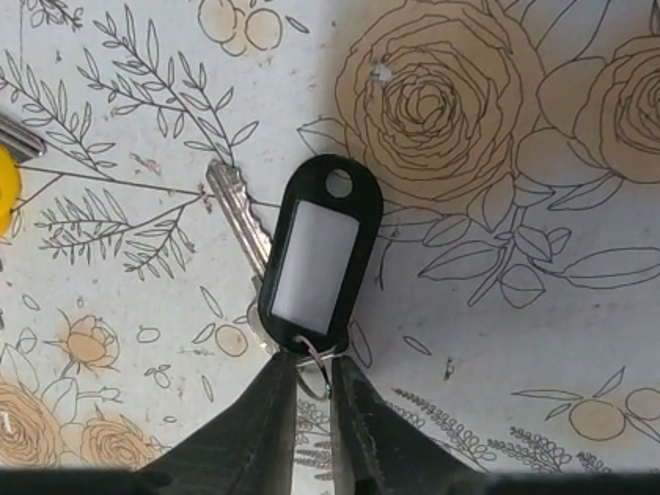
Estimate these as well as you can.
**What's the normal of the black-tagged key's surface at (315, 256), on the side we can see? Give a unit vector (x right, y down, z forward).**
(-0.24, 0.21, -0.95)

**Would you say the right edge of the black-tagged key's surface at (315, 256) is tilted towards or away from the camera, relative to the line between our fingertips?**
Towards.

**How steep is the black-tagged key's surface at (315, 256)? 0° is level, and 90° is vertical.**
9°.

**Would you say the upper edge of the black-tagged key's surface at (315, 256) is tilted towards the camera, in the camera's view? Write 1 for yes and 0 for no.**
1

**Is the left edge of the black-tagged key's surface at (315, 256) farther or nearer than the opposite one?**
Farther.

